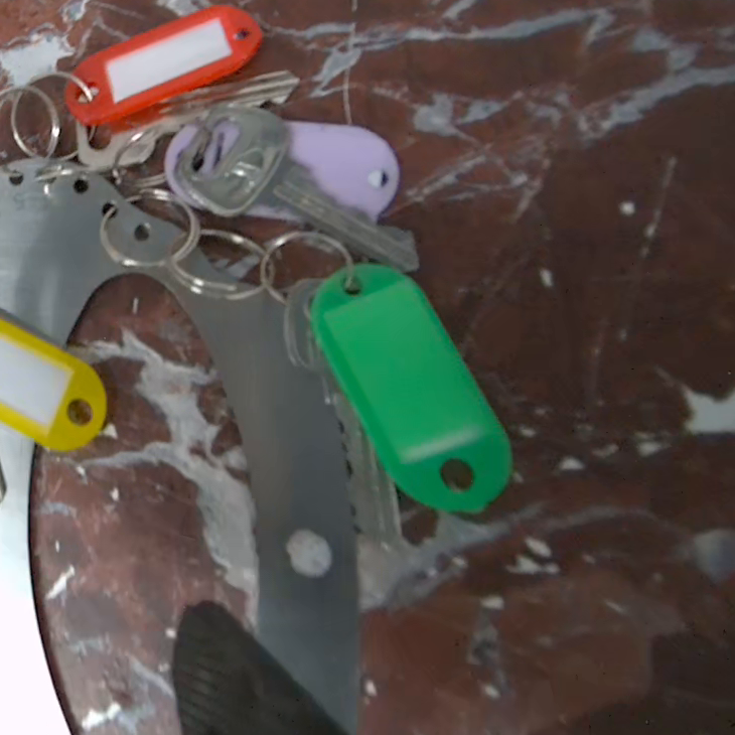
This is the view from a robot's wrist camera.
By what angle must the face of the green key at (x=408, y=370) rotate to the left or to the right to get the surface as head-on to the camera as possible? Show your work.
Normal (right, down, forward): [0.14, -0.04, -0.99]
Result: Turn it 11 degrees left.
